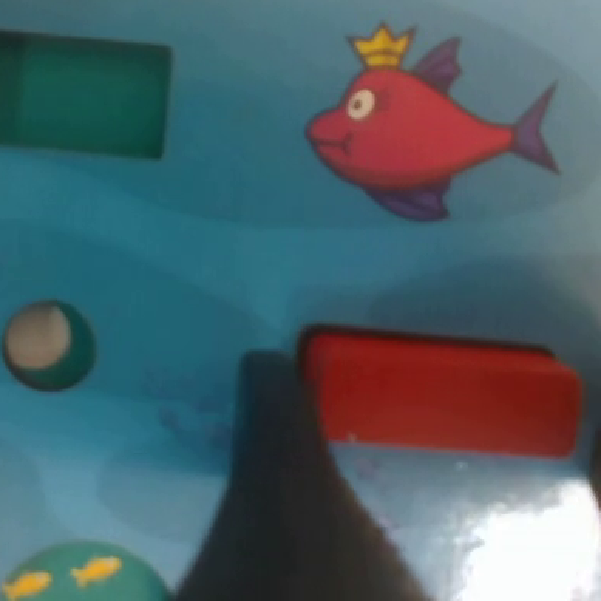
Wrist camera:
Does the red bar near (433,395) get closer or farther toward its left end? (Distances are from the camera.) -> Closer
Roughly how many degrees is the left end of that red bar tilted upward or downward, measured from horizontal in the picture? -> Up by 7 deg
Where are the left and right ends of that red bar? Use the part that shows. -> (297,378) and (582,414)
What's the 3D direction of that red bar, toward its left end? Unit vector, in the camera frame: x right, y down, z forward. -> x=-0.98, y=-0.11, z=-0.16
